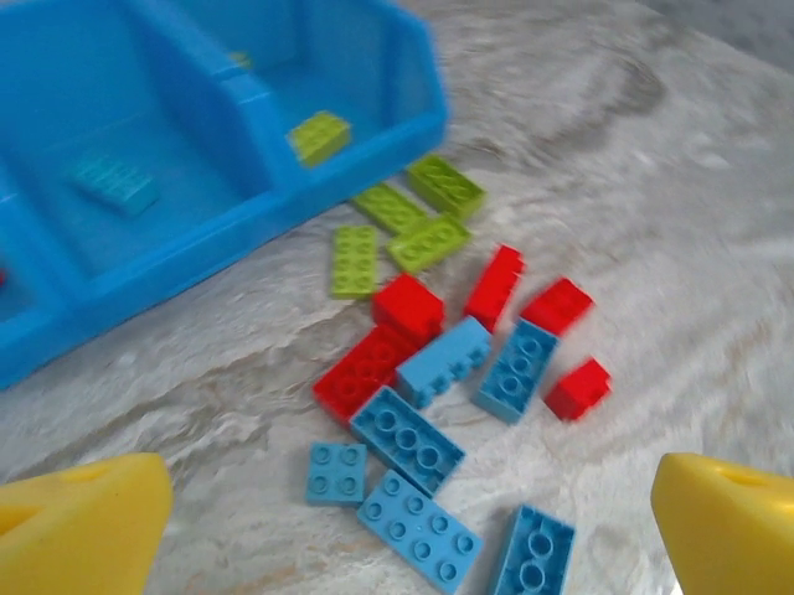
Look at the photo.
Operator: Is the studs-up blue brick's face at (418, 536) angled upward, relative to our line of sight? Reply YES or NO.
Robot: YES
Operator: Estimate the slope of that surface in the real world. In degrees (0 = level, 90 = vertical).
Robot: 1 degree
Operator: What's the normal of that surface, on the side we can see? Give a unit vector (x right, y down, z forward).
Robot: [0.06, -0.56, -0.83]
